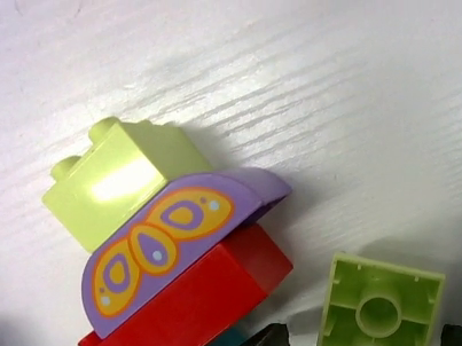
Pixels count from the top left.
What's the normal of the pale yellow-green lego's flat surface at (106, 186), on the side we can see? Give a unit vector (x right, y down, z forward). (-0.36, 0.07, -0.93)
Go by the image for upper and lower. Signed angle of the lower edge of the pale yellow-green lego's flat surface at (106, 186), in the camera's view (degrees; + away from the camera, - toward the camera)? 8
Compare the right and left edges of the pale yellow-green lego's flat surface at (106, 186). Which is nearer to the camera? The right edge.
